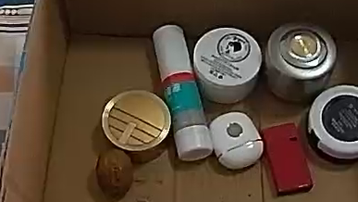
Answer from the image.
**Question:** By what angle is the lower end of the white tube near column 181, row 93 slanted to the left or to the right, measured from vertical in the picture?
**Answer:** 13° right.

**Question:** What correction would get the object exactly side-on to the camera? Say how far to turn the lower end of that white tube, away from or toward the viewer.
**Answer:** Turn it 26° away from the viewer.

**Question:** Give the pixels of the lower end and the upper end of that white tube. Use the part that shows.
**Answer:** column 196, row 161 and column 165, row 24

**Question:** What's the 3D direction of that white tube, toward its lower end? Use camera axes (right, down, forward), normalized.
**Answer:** (0.20, 0.89, -0.41)

